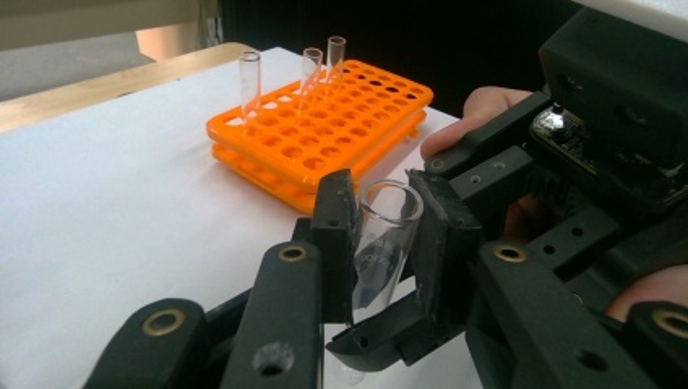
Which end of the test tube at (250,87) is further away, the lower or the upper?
lower

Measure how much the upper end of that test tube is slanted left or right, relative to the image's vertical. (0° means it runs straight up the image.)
0 deg

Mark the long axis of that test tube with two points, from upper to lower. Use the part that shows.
(250,50) and (250,122)

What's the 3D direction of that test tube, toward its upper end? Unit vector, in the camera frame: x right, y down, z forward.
x=0.21, y=-0.54, z=-0.81

